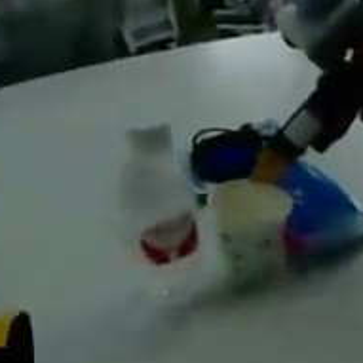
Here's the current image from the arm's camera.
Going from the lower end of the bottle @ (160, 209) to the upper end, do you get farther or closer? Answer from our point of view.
Closer
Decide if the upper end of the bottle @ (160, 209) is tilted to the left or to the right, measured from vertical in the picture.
To the left
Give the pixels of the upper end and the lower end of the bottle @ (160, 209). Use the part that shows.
(147, 126) and (176, 292)
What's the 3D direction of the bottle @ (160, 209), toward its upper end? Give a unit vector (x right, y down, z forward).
(-0.12, -0.90, -0.41)
